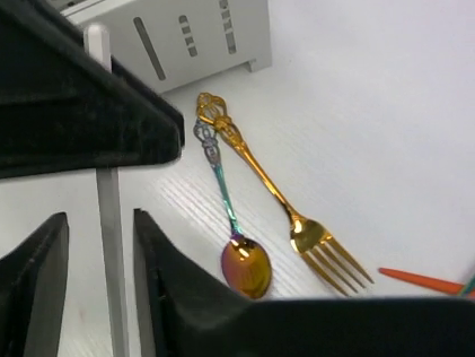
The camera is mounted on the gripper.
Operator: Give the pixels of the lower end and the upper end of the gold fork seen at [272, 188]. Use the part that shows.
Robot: [353, 294] and [200, 94]
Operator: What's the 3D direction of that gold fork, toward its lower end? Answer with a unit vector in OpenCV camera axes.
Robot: [0.54, 0.76, -0.36]
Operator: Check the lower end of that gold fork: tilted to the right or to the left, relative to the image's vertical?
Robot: to the right
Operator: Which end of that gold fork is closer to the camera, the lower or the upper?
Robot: the lower end
